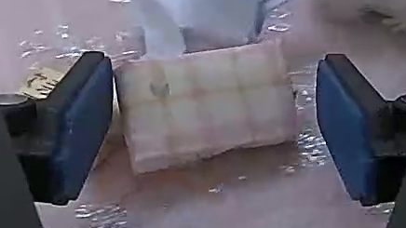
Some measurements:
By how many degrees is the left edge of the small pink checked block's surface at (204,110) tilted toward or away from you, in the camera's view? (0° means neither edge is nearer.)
6° toward
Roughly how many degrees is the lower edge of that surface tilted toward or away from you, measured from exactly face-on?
7° away
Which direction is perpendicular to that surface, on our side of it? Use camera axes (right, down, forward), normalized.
x=0.11, y=0.13, z=-0.99
